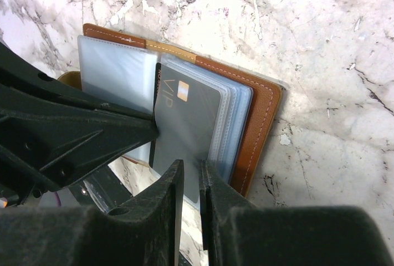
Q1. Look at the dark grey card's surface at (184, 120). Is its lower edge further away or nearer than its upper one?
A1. further away

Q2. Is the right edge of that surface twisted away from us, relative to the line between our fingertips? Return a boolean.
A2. false

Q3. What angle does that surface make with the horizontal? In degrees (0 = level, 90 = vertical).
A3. 2°

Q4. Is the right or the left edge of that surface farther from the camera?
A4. left

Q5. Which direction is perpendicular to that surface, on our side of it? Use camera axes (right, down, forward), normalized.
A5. x=-0.66, y=0.27, z=-0.70

